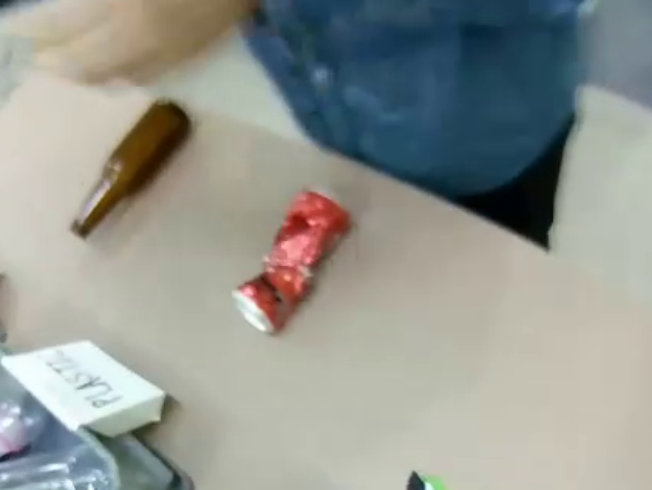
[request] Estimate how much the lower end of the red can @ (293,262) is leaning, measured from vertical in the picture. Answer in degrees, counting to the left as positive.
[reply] 29
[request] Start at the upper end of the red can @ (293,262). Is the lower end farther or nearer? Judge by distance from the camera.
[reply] nearer
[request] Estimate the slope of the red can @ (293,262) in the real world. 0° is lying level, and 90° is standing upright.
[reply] 3 degrees
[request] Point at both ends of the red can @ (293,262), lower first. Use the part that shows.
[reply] (256,327) and (329,197)
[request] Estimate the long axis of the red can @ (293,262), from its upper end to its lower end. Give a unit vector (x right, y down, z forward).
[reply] [-0.46, 0.83, -0.31]
